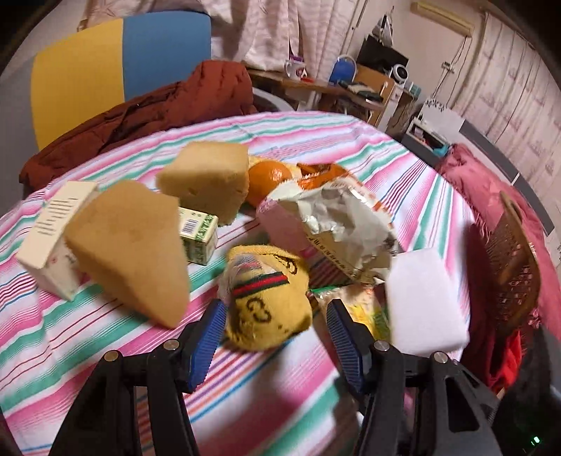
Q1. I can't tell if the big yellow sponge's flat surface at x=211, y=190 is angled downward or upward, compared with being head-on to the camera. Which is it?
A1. downward

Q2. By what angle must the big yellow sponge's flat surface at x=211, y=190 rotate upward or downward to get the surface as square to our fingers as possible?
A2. turn it 29° upward

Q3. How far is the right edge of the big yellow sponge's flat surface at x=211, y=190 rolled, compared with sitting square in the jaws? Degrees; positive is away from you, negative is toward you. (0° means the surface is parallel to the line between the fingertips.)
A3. 14

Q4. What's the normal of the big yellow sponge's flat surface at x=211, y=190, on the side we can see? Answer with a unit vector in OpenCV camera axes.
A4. [0.26, 0.61, -0.74]

